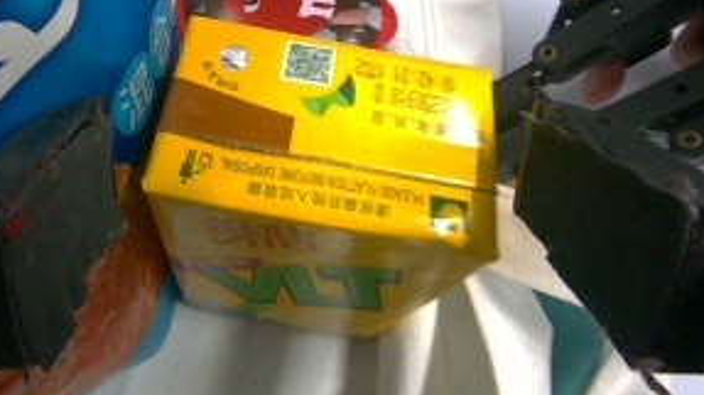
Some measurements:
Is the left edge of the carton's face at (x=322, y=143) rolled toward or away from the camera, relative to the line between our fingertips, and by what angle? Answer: 3 degrees toward the camera
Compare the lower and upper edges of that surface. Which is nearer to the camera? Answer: the lower edge
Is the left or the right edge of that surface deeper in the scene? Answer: the right edge
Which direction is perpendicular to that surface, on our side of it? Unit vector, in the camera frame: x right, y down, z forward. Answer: x=0.19, y=-0.32, z=-0.93
